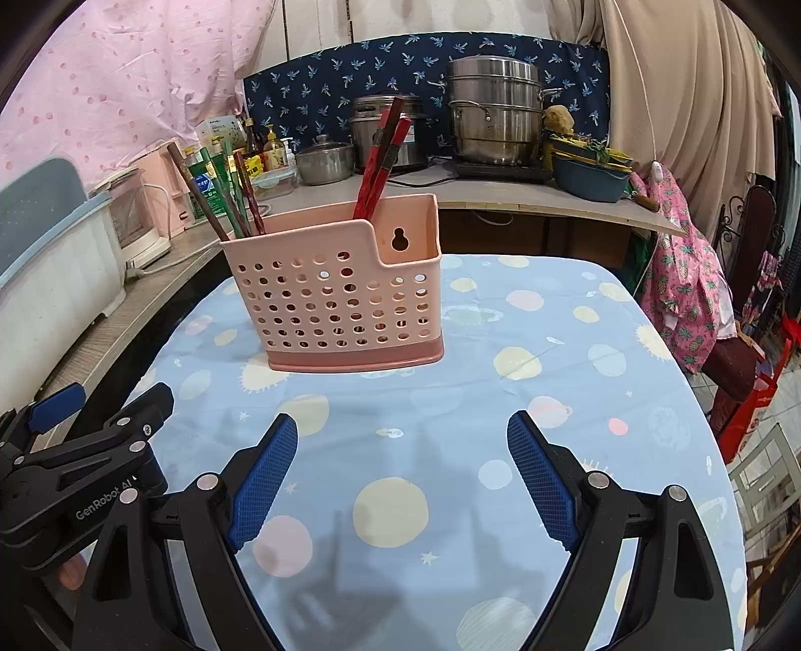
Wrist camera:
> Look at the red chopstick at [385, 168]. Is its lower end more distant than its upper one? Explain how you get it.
Ends: lower [364, 219]; upper [407, 118]
Axis, upper to lower (right, down, forward): [-0.38, 0.70, 0.60]
Result: Yes
